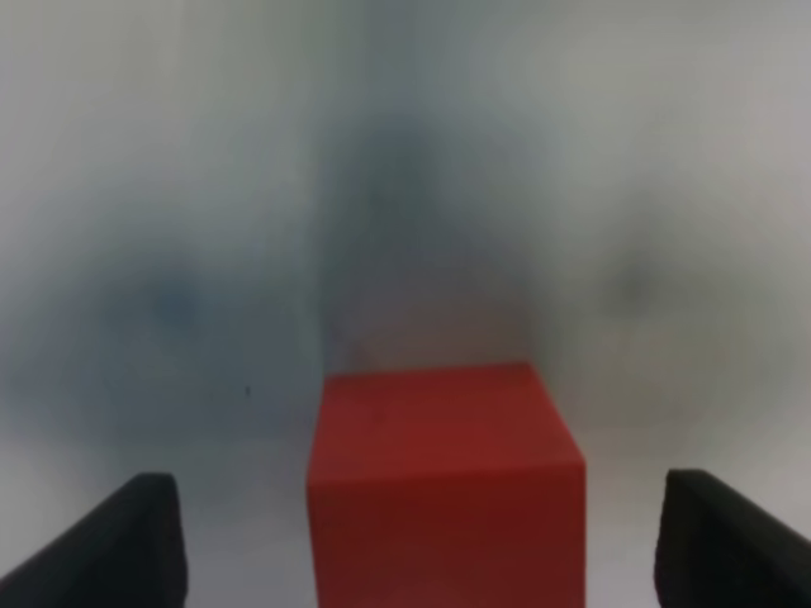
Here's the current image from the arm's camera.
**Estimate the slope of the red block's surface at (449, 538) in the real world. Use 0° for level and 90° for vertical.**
3 degrees

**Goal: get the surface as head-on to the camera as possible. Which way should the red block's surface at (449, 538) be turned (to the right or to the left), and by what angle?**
Turn it 4 degrees to the left

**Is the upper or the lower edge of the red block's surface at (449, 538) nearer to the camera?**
The upper edge

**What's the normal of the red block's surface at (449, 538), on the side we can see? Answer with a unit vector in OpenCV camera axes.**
[0.02, 0.23, -0.97]

